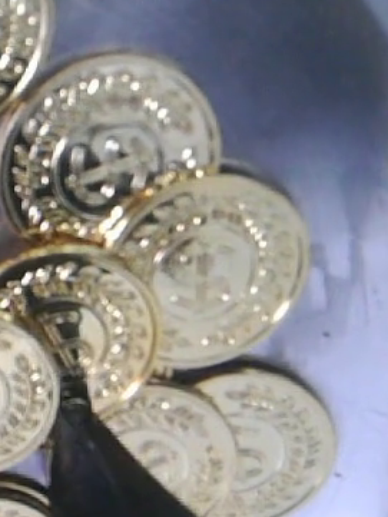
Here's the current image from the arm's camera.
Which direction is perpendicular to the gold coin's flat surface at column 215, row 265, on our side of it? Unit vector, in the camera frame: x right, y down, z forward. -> x=0.34, y=0.37, z=-0.86
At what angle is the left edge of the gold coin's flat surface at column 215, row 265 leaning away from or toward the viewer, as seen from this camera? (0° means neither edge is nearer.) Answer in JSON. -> {"direction": "toward", "degrees": 23}
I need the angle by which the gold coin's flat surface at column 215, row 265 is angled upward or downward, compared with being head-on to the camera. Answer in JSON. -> {"direction": "down", "degrees": 24}
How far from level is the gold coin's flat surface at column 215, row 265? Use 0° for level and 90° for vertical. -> 2 deg
